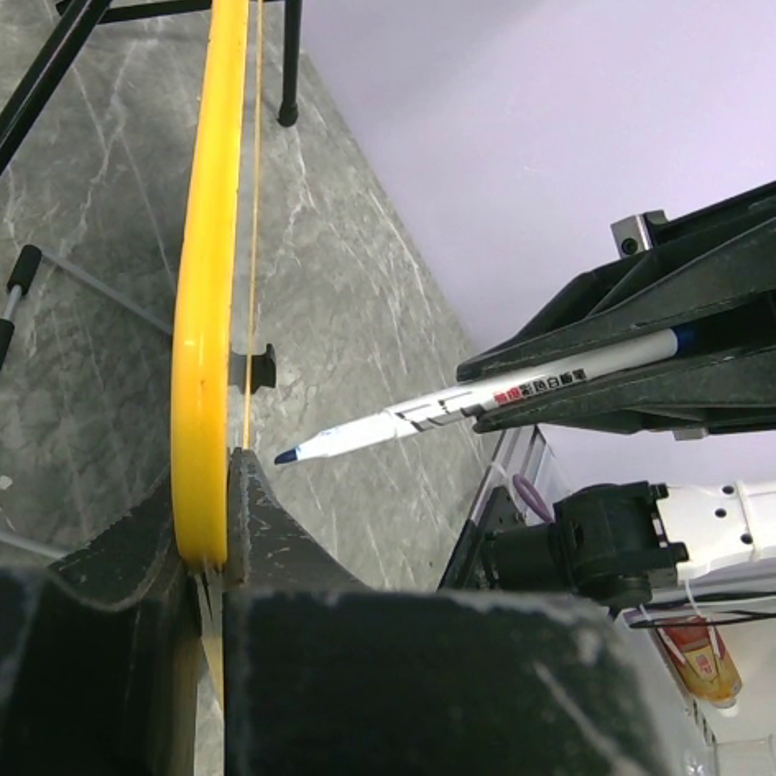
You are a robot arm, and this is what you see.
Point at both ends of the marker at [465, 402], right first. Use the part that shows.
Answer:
[694, 335] and [274, 458]
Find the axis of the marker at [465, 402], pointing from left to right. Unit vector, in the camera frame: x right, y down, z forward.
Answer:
(0.93, -0.27, 0.27)
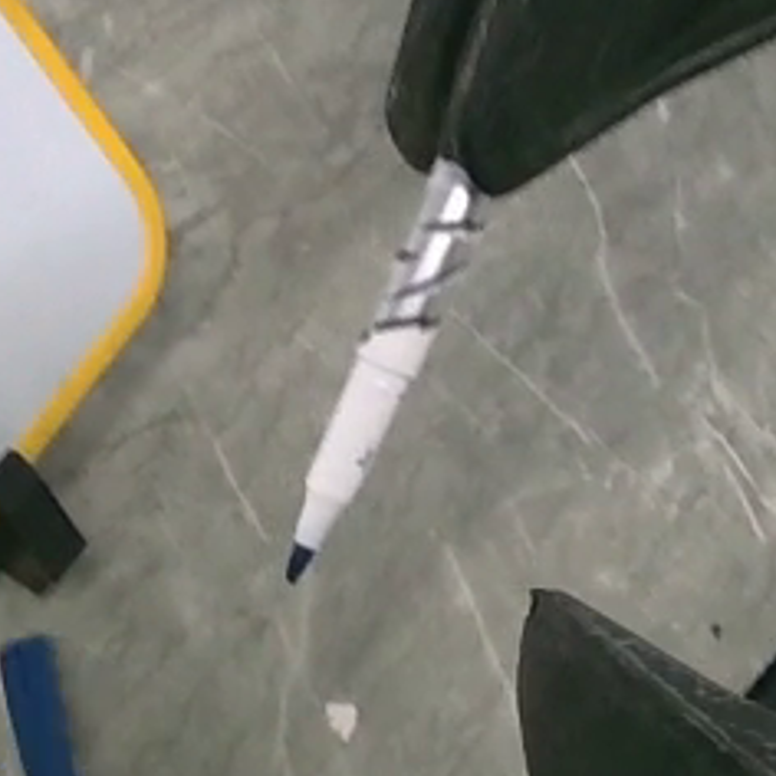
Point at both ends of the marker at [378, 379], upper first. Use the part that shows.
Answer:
[469, 171] and [289, 581]
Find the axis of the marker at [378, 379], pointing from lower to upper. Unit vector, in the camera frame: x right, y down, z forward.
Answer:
(0.39, -0.90, -0.21)
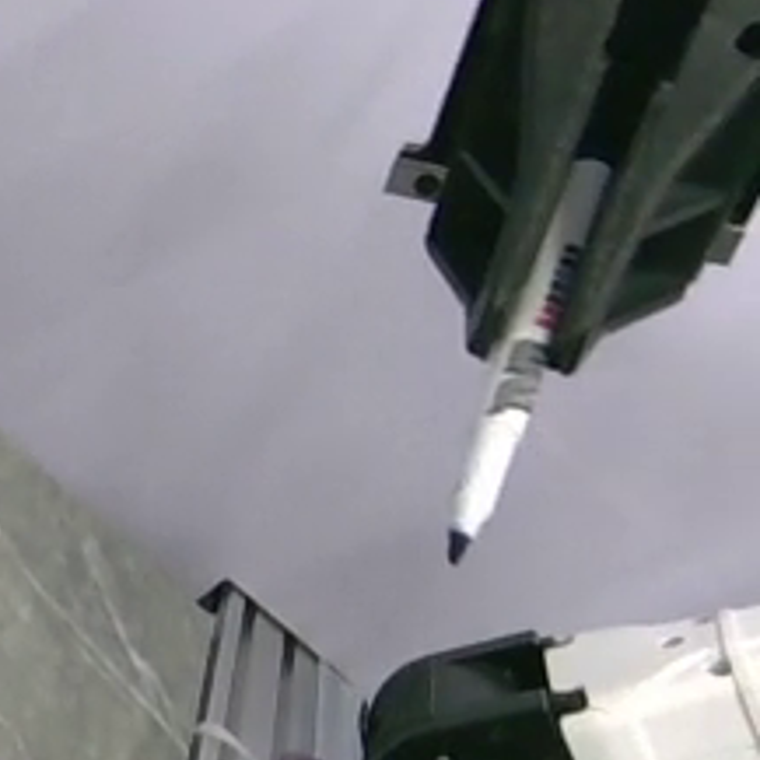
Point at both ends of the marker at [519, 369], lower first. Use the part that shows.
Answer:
[455, 563] and [588, 161]
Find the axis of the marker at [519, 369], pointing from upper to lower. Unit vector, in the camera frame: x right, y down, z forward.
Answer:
(-0.22, 0.67, -0.71)
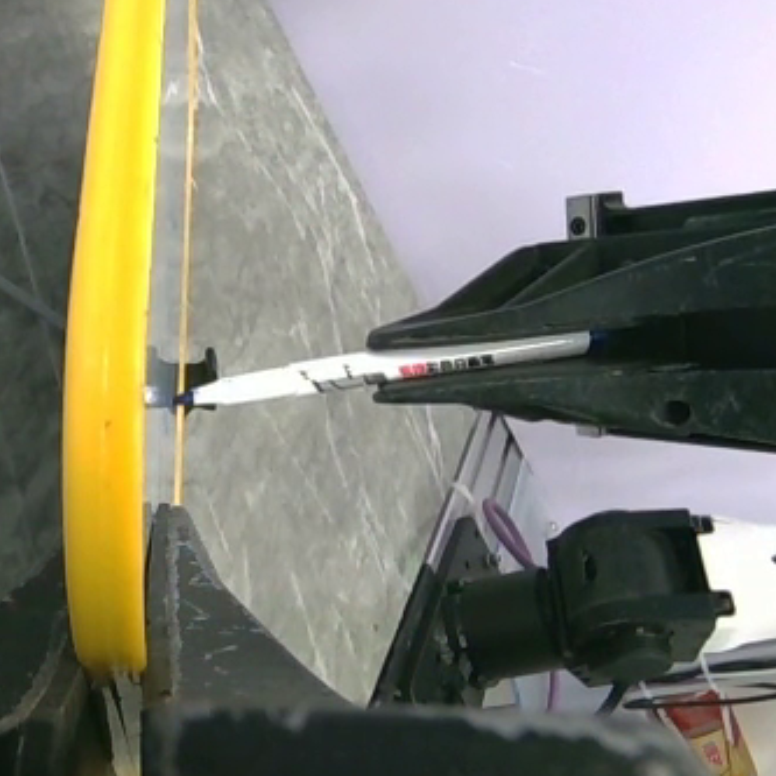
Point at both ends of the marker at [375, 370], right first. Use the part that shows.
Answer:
[593, 340] and [174, 397]
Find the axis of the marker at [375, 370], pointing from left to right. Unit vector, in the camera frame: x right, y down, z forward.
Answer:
(0.94, -0.13, 0.31)
